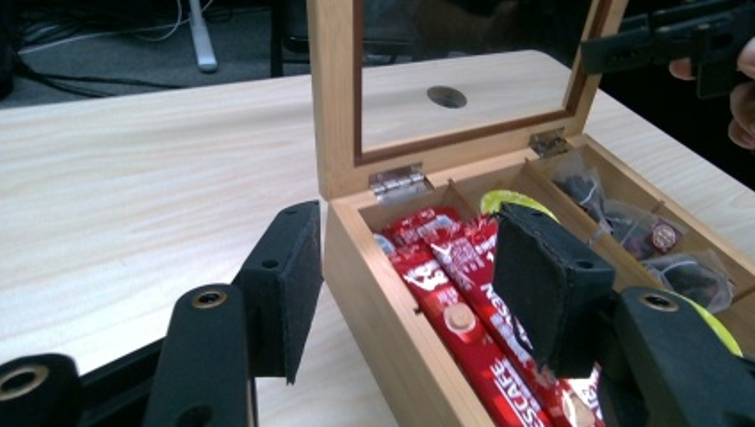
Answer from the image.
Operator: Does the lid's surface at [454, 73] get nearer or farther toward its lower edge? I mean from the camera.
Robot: farther
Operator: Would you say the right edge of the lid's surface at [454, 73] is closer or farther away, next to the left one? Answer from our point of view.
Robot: farther away
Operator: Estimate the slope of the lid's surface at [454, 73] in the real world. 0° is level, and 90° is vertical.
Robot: 78°
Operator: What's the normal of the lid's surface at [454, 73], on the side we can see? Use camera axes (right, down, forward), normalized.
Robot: (0.51, 0.54, -0.67)
